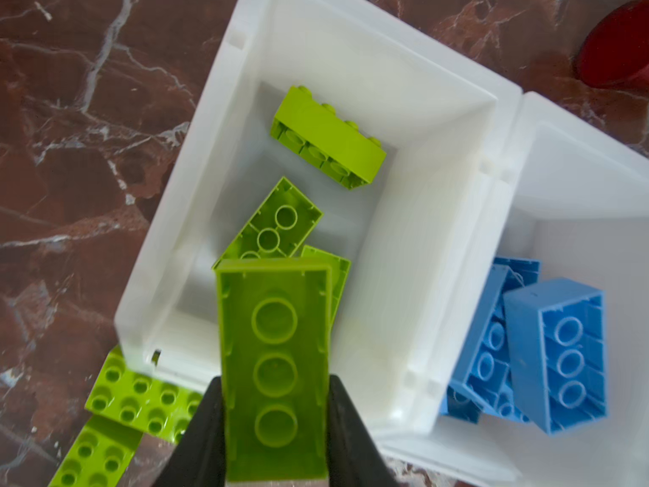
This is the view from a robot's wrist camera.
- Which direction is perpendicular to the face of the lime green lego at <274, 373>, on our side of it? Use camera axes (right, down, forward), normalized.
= (0.21, -0.01, -0.98)
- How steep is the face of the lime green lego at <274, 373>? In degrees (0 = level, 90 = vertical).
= 7 degrees
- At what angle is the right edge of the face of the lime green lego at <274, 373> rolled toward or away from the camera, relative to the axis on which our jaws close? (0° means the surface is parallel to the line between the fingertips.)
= 2 degrees away from the camera
